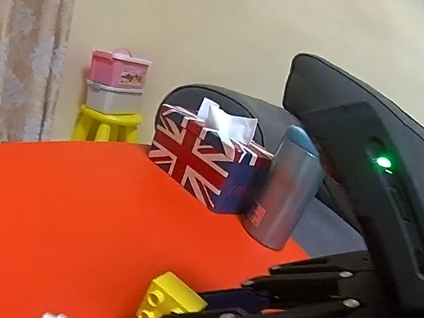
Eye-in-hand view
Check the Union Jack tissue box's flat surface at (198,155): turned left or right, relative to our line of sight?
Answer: Left
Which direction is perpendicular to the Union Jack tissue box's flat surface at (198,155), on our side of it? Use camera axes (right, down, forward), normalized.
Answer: (-0.68, -0.07, -0.73)
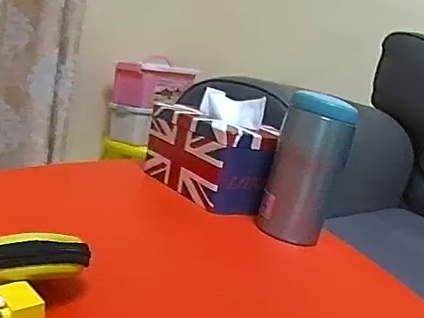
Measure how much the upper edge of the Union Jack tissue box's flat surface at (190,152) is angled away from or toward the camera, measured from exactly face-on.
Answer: Away by 3 degrees
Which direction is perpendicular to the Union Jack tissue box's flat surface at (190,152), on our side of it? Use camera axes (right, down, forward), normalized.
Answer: (-0.82, -0.04, -0.57)
